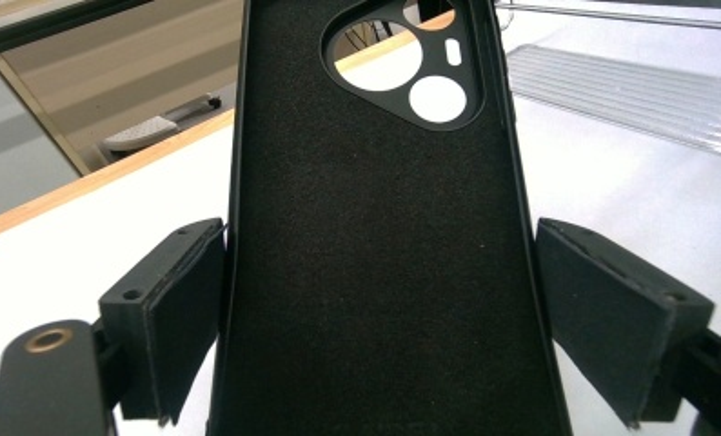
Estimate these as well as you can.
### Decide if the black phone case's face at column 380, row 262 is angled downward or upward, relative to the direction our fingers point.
up

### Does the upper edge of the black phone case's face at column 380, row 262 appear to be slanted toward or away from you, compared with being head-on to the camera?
away

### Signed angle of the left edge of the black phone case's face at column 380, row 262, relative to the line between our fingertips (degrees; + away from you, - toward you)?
0

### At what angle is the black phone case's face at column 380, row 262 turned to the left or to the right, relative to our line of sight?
6 degrees right

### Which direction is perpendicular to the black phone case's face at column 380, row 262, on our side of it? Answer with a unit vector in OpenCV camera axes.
x=0.06, y=-0.27, z=-0.96

